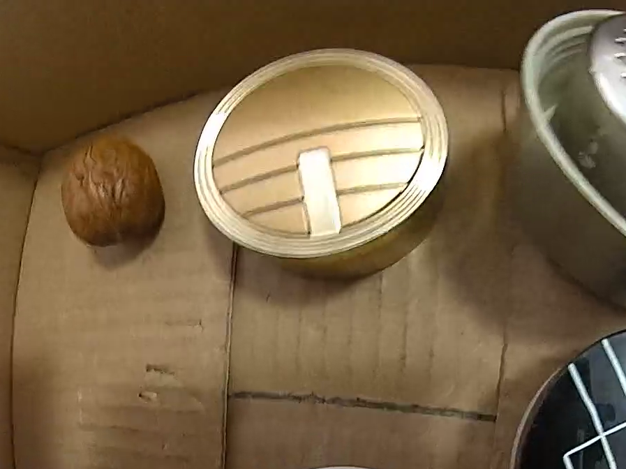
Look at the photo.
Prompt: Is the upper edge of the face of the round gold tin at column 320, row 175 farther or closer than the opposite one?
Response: farther

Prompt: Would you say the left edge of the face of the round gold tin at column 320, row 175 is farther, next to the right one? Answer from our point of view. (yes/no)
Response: yes

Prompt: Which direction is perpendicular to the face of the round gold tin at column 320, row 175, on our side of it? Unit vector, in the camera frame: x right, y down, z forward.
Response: x=-0.29, y=-0.27, z=-0.92

